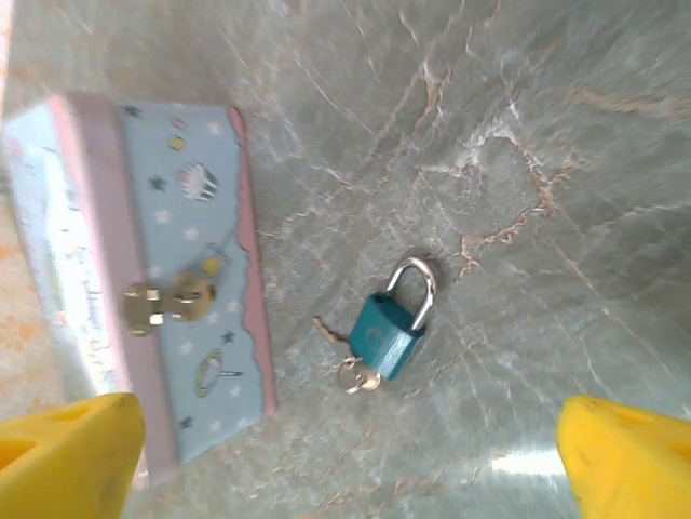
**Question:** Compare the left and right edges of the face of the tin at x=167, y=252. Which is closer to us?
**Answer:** The left edge.

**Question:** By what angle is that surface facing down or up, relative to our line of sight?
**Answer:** 4 degrees down.

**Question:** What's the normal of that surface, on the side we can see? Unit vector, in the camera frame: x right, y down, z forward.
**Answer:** [0.75, 0.08, -0.66]

